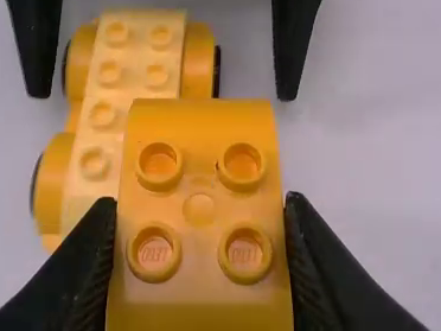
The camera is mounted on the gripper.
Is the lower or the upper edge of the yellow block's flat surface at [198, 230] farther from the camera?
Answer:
upper
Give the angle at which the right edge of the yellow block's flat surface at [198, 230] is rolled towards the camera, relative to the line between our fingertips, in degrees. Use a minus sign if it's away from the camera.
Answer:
-2
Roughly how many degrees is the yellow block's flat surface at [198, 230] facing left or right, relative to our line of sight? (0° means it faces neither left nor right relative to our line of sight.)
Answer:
right by 1°
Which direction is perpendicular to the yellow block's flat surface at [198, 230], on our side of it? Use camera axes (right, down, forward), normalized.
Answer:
x=0.06, y=-0.29, z=-0.95
